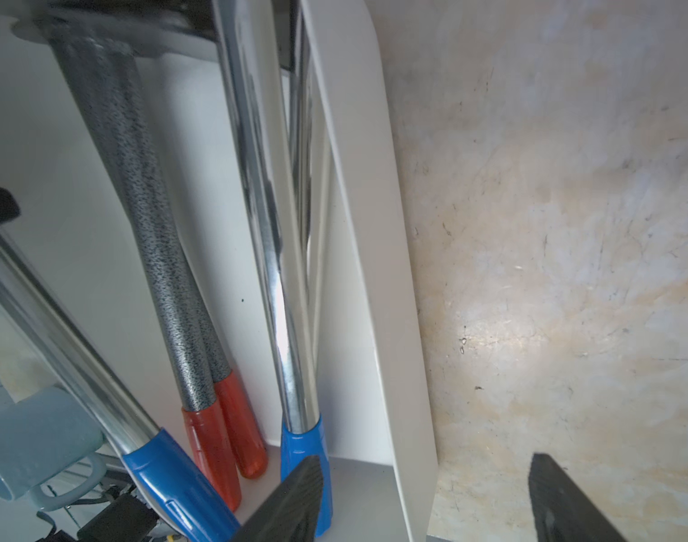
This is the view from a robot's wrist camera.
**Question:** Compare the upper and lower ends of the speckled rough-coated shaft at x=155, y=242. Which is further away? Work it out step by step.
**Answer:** Ends: upper x=85, y=24; lower x=208, y=407
Axis, lower to upper (right, down, forward): [-0.11, -0.95, -0.30]
Result: The lower end

